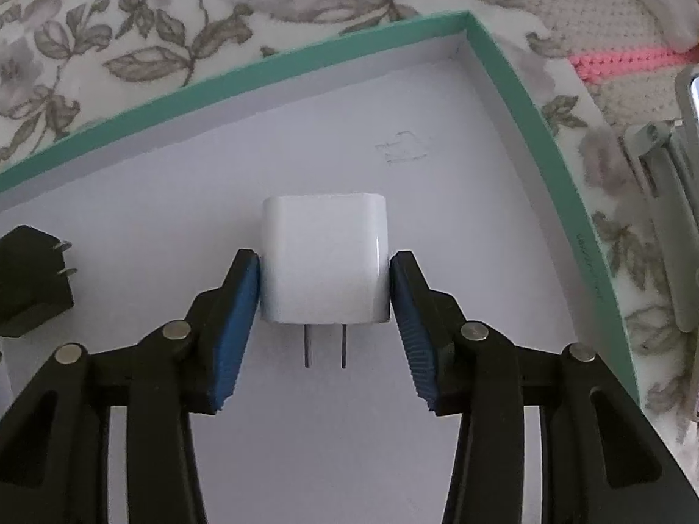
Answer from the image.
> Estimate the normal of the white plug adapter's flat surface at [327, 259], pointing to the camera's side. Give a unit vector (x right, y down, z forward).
(0.02, -0.10, -0.99)
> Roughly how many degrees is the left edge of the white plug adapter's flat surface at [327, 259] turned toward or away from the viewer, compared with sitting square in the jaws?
Away by 3°
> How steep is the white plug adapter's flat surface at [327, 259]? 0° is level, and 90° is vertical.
4°
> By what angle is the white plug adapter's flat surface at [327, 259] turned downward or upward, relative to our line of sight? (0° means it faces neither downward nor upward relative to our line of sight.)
Up by 6°
